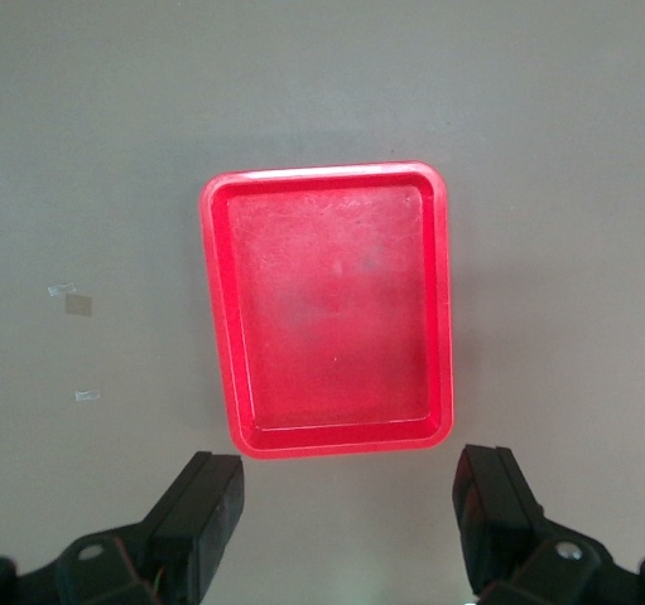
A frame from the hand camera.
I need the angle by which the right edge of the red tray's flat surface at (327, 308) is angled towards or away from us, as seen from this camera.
5° towards
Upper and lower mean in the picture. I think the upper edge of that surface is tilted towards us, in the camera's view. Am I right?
yes
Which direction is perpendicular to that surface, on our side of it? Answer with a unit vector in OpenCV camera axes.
[-0.09, 0.21, -0.97]
